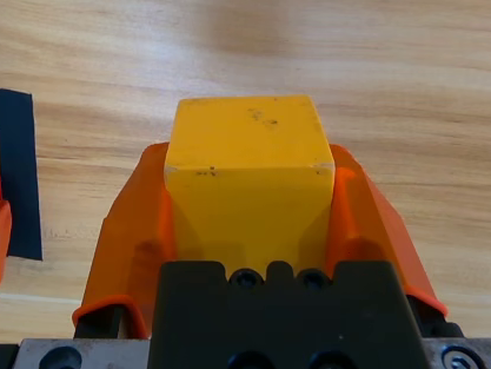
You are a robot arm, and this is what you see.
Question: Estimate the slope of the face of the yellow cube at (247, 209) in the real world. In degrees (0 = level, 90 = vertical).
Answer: 3°

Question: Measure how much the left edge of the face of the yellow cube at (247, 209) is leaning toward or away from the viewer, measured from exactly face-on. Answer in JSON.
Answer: {"direction": "toward", "degrees": 2}

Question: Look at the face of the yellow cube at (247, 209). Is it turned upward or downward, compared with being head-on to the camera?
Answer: down

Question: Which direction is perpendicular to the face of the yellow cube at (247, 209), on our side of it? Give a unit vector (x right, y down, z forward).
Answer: [0.02, 0.54, -0.84]

